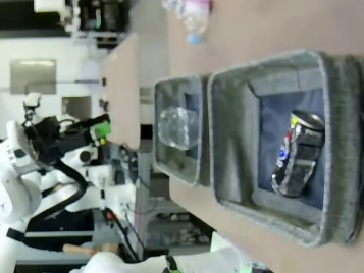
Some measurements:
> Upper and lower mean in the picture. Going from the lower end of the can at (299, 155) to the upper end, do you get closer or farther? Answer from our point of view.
Closer.
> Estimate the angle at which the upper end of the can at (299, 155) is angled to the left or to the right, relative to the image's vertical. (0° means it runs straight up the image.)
18 degrees to the right.
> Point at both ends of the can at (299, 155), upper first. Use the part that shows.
(311, 113) and (284, 196)
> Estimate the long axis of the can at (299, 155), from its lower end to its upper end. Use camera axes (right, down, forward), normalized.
[0.18, -0.89, -0.41]
